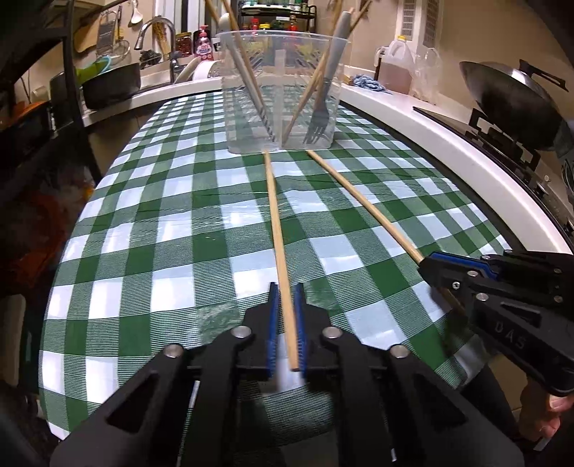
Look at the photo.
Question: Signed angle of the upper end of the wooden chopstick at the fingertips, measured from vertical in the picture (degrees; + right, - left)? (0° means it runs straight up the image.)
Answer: -8

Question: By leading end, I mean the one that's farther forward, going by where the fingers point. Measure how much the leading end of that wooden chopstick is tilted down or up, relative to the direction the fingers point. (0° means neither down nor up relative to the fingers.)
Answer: 31 deg up.

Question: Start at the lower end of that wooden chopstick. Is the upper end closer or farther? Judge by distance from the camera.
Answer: Farther.

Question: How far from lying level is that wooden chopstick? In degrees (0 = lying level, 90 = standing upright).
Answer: 0 deg.

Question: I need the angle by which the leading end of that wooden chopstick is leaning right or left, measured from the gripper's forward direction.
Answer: 8 deg left.

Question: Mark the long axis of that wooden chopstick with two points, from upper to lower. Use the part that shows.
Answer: (266, 150) and (296, 370)

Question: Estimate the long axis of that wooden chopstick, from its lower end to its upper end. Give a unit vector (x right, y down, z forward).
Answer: (-0.13, -0.72, 0.69)

